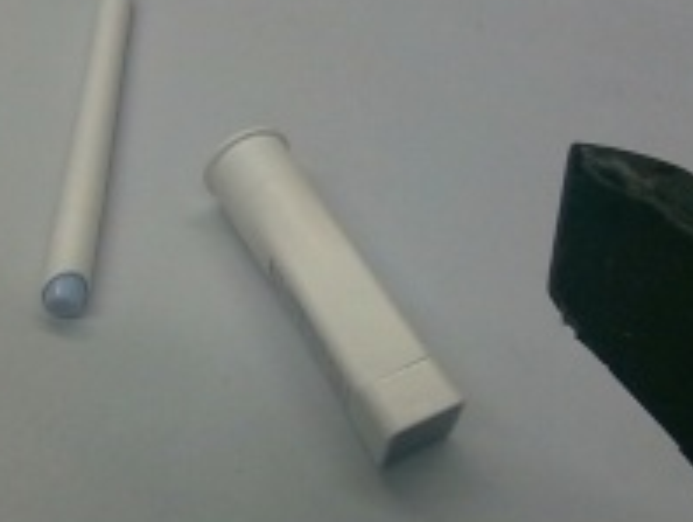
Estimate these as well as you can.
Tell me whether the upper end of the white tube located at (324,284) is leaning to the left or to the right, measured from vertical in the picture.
to the left
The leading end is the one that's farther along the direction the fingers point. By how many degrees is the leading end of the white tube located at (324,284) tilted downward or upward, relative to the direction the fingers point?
26° upward
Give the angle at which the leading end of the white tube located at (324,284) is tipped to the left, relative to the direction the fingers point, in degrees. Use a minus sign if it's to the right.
25
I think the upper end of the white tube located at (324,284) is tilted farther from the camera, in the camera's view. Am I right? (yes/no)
yes
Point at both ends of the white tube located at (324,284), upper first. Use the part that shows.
(229,139) and (429,445)
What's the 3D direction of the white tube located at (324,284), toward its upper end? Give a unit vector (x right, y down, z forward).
(-0.50, -0.73, 0.47)
